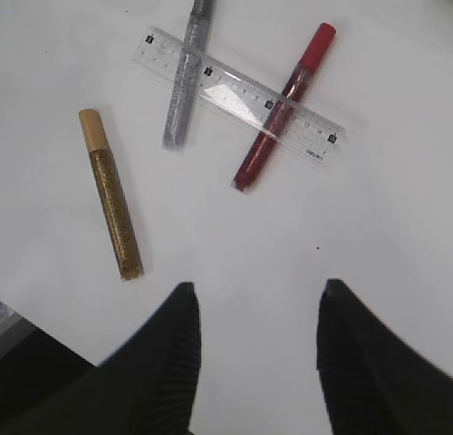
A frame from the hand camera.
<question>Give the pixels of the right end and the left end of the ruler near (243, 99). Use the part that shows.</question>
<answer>(338, 154) and (140, 38)</answer>
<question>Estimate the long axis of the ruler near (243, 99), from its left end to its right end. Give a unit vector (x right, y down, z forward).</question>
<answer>(0.83, 0.53, -0.18)</answer>
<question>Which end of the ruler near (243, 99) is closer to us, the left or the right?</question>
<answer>right</answer>
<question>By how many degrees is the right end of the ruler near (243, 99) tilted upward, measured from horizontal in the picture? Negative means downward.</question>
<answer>-30</answer>
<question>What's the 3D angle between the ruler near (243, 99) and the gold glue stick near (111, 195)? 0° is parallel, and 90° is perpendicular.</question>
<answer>42 deg</answer>
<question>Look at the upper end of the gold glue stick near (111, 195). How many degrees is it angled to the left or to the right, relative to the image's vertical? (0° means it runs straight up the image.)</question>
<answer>15 deg left</answer>
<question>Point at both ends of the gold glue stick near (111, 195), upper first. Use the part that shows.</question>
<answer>(87, 109) and (133, 278)</answer>
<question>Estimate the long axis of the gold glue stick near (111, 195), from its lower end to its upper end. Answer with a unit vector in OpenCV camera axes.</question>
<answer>(-0.28, -0.96, 0.06)</answer>
